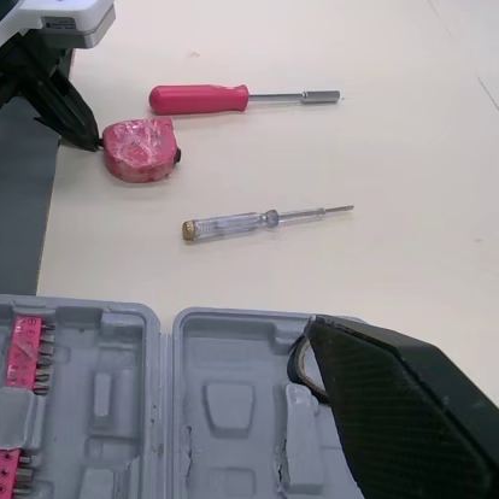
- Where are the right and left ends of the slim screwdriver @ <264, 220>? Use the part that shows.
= <353, 208> and <182, 232>
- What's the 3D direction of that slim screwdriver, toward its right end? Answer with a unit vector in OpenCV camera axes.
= (0.89, -0.13, 0.43)
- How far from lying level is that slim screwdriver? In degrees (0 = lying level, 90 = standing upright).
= 2 degrees
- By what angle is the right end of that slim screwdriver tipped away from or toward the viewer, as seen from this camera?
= 28 degrees away
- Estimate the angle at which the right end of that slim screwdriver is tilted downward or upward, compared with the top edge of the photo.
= 8 degrees up
